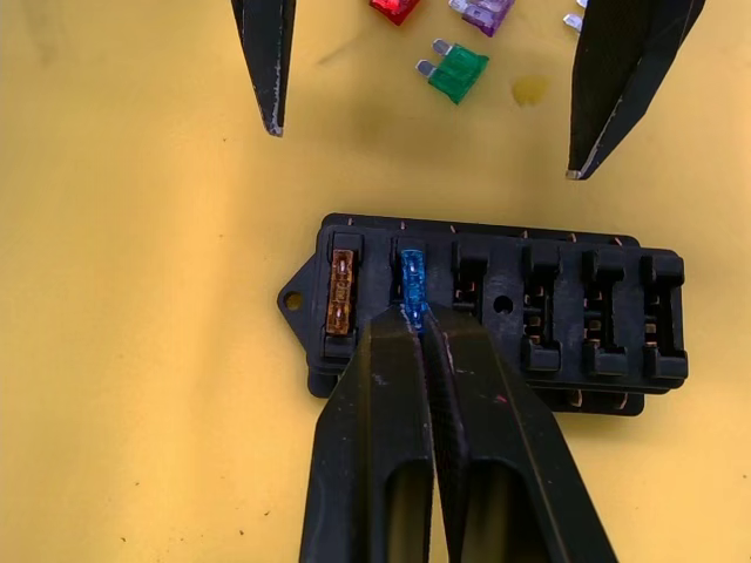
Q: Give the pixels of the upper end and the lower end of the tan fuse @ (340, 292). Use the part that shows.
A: (343, 249) and (337, 335)
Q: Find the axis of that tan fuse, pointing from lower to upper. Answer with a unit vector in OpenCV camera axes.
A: x=0.06, y=-0.98, z=0.17
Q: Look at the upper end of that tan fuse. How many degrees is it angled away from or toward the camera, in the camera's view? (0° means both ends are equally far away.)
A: 8° away.
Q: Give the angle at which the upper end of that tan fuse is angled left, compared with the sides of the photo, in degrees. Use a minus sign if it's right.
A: -4
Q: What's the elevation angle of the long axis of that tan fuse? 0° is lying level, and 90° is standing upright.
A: 2°.
